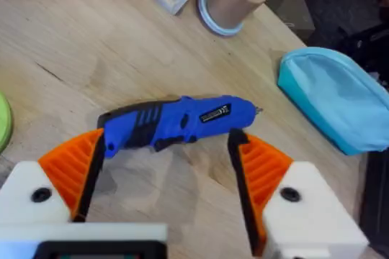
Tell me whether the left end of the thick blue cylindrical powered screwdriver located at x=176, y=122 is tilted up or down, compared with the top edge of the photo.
Down

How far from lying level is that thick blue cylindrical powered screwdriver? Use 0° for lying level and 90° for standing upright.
4°

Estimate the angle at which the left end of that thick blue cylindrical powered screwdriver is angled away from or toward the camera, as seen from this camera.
30° toward the camera

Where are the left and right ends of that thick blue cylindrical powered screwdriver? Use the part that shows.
x=99, y=134 and x=256, y=108

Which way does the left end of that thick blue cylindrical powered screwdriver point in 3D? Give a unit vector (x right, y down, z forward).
[-0.84, 0.16, -0.51]

